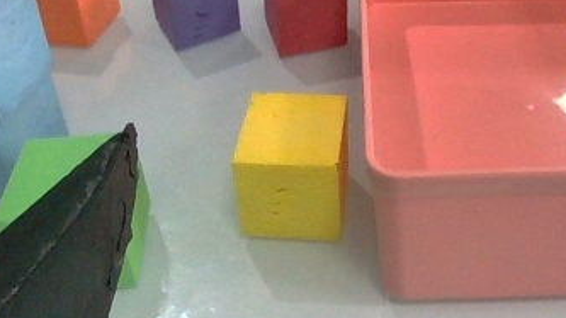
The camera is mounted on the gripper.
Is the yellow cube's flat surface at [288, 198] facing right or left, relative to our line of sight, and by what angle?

12 degrees left

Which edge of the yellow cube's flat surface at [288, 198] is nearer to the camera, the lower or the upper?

The upper edge

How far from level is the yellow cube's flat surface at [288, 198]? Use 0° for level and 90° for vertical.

89 degrees

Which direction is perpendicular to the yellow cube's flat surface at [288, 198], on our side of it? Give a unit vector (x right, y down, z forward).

(-0.14, 0.70, -0.70)

